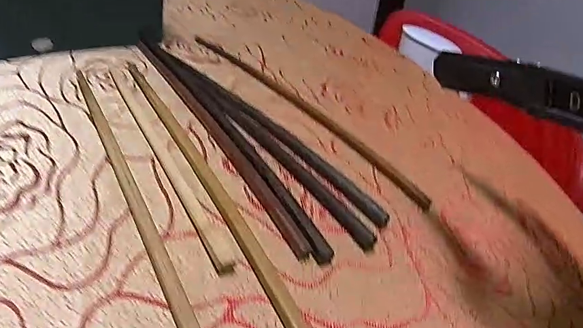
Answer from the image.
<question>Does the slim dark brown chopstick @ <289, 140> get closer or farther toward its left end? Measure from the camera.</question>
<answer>farther</answer>
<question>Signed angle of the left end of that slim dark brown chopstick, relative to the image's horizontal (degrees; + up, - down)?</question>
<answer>38</answer>
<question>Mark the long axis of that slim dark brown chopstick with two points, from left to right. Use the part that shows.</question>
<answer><183, 64> and <387, 225></answer>
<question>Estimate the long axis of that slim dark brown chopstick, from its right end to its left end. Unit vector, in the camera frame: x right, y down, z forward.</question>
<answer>[-0.67, -0.55, 0.51]</answer>
